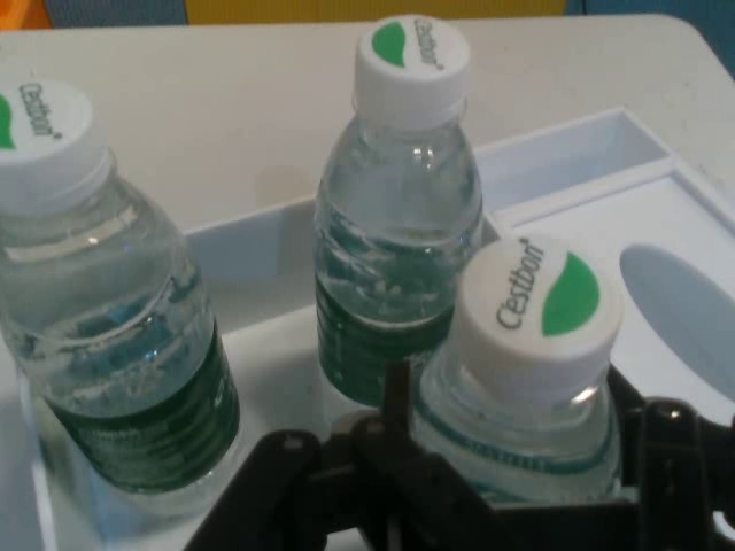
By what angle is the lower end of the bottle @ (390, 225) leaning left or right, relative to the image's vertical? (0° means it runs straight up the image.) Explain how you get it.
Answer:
Ends: lower (354, 423); upper (429, 17)
Result: 11° left
